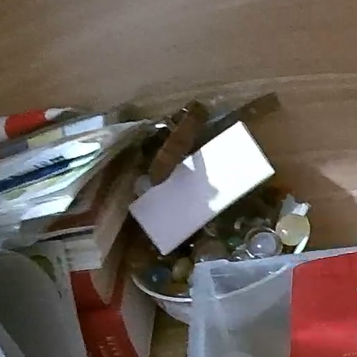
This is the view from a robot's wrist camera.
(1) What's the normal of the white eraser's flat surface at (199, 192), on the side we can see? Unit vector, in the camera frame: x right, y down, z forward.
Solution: (-0.12, 0.12, -0.99)
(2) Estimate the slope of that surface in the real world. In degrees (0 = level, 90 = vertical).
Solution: 73 degrees.
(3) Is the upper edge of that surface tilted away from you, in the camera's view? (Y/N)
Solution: N
